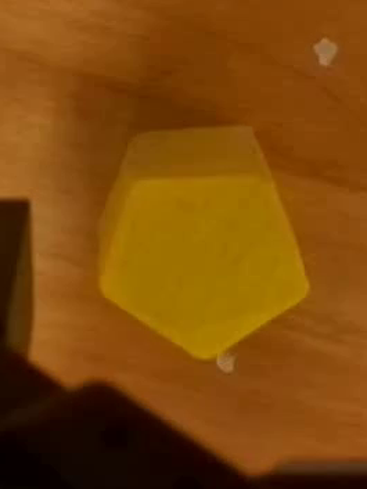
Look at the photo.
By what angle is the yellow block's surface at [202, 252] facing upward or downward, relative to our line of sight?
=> down by 12°
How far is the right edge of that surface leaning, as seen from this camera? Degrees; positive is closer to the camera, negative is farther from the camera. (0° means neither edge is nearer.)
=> -3
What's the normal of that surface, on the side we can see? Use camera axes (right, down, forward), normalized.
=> [0.02, 0.19, -0.98]
